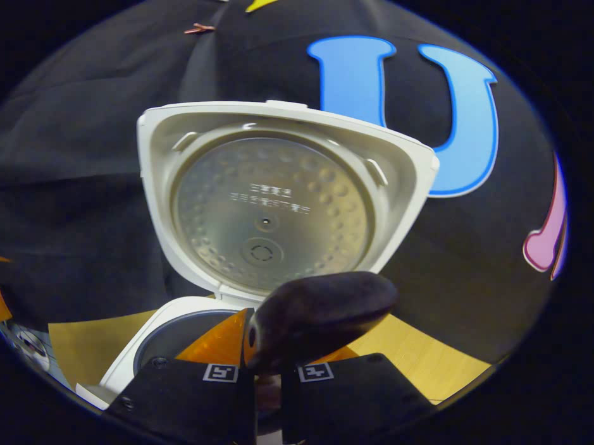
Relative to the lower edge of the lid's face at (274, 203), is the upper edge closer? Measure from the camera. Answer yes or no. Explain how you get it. Normal (right, down, forward): [-0.05, 0.53, -0.84]
Result: Yes
